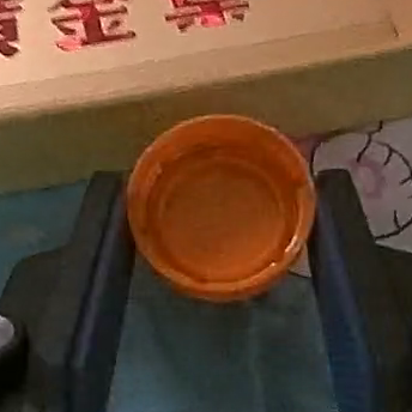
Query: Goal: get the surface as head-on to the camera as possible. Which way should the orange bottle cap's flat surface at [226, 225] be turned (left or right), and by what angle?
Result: Turn it left by 5 degrees
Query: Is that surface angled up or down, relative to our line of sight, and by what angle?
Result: Up by 7 degrees
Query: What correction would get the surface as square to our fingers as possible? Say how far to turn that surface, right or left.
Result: Turn it left by 5 degrees
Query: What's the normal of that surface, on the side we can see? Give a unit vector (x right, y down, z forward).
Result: (0.05, -0.15, -0.99)
